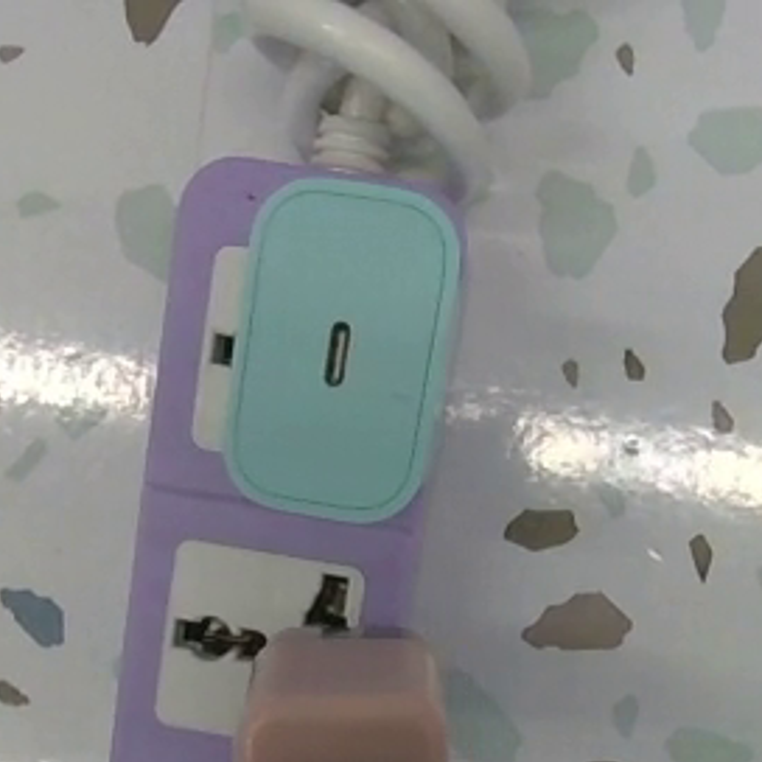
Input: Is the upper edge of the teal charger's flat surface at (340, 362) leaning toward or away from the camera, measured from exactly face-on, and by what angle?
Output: 4° away
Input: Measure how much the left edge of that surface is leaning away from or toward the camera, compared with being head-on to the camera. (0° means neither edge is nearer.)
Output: 7° away
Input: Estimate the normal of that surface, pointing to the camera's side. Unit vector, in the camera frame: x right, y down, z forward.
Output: (-0.09, -0.06, -0.99)
